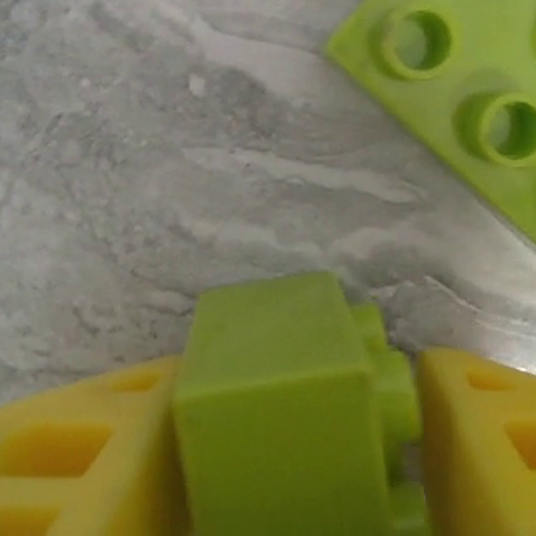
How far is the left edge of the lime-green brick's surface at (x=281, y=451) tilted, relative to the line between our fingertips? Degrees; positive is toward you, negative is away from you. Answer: 4
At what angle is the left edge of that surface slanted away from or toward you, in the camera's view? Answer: Toward by 2 deg.
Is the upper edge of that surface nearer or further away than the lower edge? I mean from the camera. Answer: Nearer.
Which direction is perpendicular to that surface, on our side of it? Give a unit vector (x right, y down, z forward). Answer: [0.01, 0.30, -0.95]
